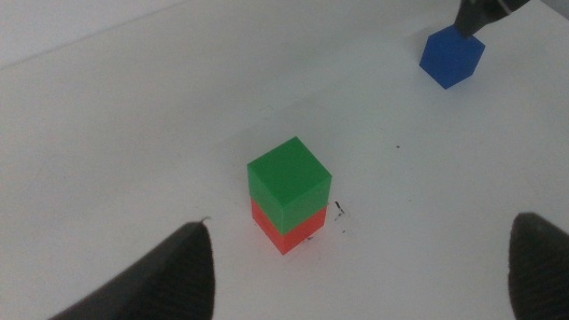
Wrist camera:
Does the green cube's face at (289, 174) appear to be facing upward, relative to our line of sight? yes
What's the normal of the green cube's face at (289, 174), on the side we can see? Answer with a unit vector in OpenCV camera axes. [0.00, -0.49, -0.87]
